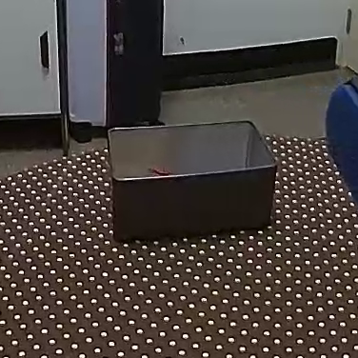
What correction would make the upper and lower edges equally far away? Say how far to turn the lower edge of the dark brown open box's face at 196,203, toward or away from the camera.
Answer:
turn it 35 degrees toward the camera
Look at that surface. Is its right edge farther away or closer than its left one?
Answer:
farther away
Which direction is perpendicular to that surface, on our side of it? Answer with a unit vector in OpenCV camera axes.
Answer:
x=0.17, y=0.53, z=-0.83
